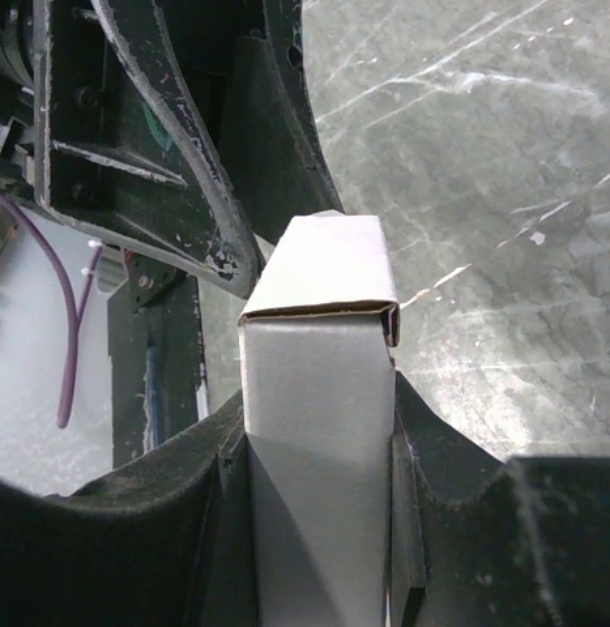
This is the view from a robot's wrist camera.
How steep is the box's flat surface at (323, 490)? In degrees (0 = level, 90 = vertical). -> 51 deg.
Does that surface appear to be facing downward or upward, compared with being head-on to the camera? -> Downward.
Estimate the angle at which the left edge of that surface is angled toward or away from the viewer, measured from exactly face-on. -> Away from the viewer by 4 deg.
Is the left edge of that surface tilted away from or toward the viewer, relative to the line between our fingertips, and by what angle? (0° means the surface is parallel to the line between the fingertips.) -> 0 deg.
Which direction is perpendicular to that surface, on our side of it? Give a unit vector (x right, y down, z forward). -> (-0.09, 0.27, -0.96)
